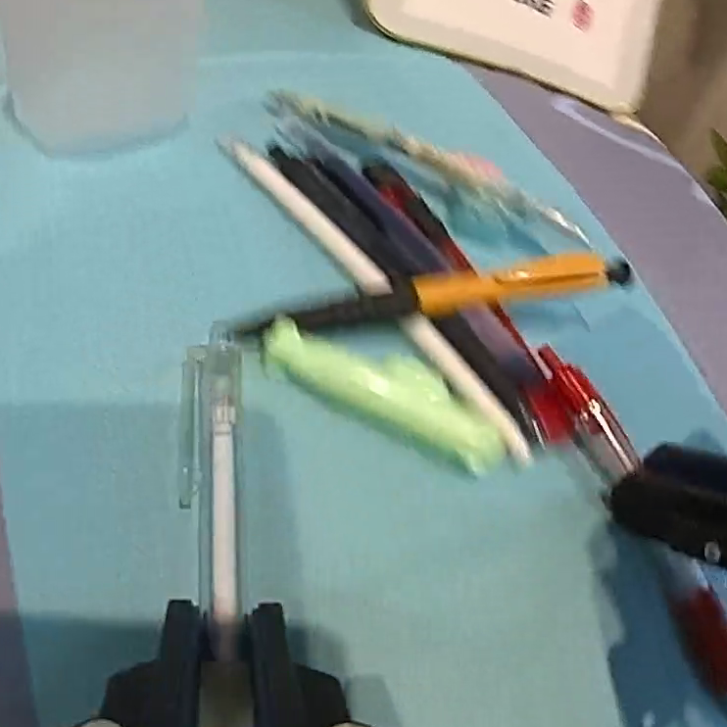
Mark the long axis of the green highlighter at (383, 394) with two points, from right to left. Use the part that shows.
(504, 453) and (260, 340)
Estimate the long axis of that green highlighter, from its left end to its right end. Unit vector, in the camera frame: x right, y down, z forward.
x=0.91, y=0.41, z=0.05
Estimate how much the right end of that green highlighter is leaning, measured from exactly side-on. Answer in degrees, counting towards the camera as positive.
-6
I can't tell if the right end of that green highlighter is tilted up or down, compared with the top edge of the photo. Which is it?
down
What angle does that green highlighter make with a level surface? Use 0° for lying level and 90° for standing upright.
0°
